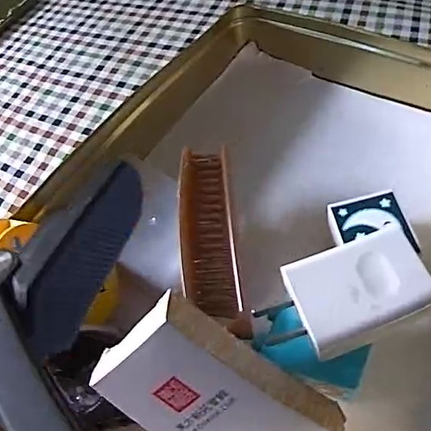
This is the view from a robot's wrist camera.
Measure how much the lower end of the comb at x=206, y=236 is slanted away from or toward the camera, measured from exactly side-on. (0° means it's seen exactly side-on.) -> Toward by 29 degrees.
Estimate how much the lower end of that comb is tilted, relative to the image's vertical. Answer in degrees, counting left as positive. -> -4
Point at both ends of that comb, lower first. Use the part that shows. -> x=214, y=323 and x=202, y=148
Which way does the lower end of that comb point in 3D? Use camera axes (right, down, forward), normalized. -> x=0.04, y=0.86, z=-0.51
